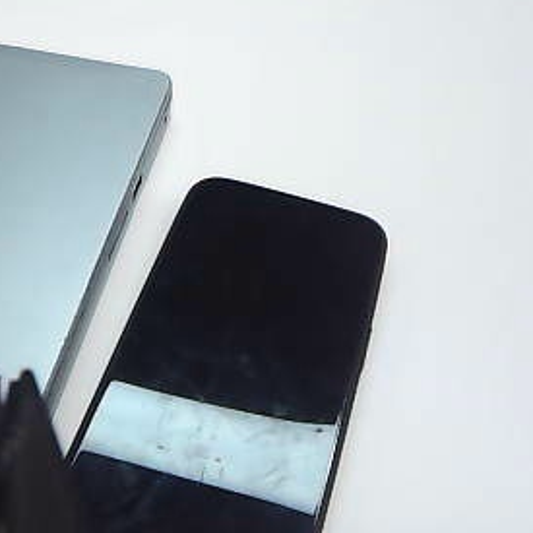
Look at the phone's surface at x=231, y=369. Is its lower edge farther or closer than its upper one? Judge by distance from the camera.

closer

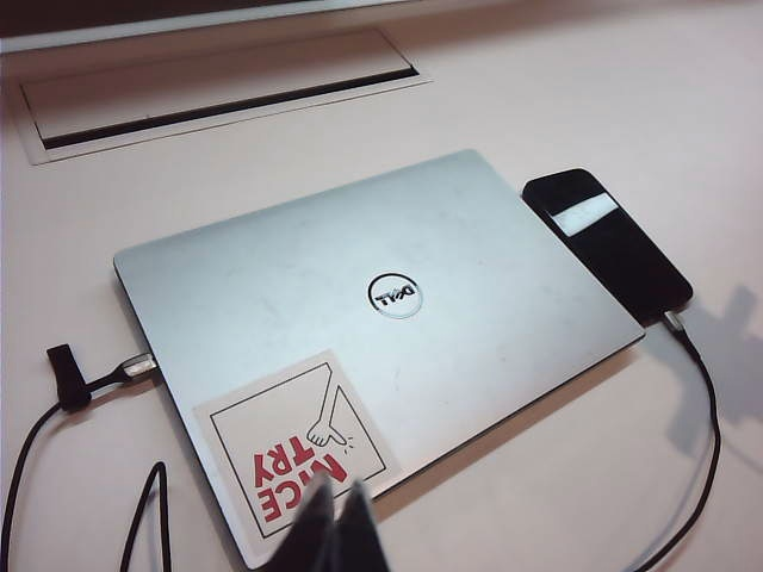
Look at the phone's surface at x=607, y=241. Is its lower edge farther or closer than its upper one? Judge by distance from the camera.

closer

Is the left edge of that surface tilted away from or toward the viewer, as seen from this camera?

toward

